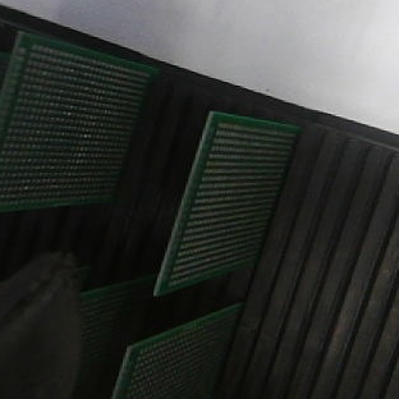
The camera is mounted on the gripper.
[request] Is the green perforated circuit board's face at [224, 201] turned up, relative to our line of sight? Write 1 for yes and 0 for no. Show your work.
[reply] Normal (right, down, forward): [0.84, 0.33, -0.44]
Result: 0
